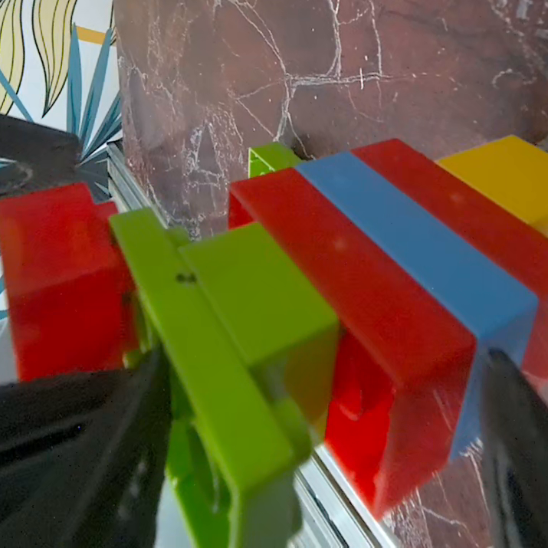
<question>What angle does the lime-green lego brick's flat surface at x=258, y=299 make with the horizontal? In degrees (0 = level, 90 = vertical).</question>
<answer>89 deg</answer>
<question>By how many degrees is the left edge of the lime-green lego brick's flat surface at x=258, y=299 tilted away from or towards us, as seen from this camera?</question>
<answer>2 deg towards</answer>
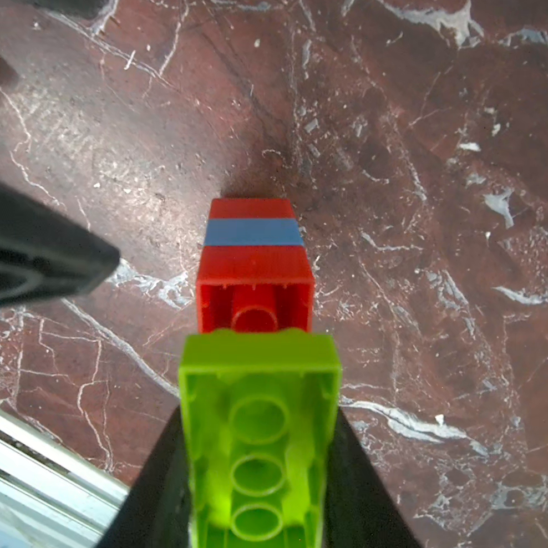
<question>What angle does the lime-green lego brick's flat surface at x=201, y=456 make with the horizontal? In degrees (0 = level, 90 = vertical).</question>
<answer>3 deg</answer>
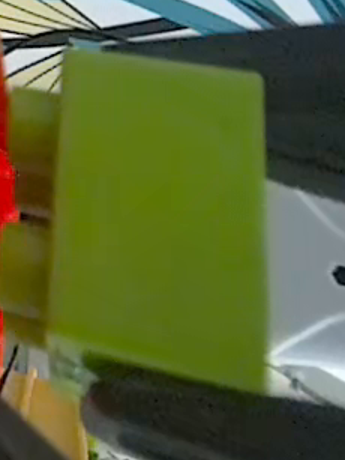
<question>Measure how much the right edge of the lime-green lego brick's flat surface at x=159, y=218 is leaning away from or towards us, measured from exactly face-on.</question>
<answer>14 deg away</answer>
